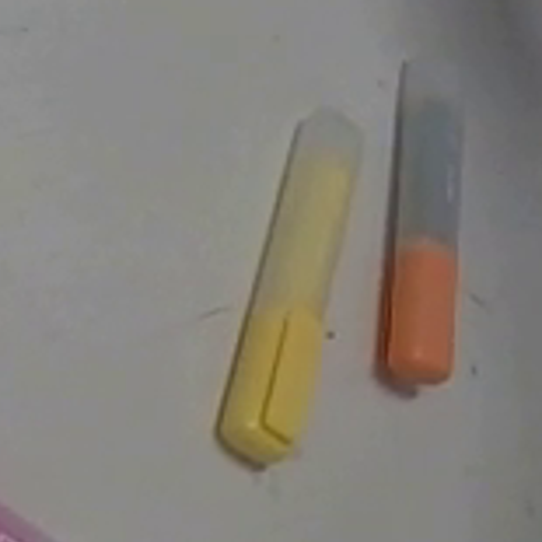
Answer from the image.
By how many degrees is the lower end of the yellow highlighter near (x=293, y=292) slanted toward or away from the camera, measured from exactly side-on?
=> Toward by 34°
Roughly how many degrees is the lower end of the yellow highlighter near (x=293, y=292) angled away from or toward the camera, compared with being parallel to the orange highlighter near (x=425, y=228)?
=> Toward by 5°
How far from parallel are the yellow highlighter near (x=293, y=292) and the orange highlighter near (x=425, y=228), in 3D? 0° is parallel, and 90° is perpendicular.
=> 7°
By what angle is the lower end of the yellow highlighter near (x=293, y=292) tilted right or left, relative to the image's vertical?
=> Left by 13°
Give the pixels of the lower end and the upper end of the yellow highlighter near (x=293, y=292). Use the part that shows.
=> (x=253, y=463) and (x=335, y=111)
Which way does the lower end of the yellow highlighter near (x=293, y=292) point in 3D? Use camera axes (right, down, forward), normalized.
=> x=-0.18, y=0.81, z=-0.55
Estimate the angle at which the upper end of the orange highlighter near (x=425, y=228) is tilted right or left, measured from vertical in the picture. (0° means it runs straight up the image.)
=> Right by 5°
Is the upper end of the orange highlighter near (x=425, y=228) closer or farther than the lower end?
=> Farther
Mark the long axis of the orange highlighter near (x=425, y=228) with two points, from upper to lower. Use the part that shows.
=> (x=438, y=63) and (x=411, y=386)
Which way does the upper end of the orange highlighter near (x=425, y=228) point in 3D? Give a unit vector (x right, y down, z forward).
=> x=0.09, y=-0.87, z=0.49
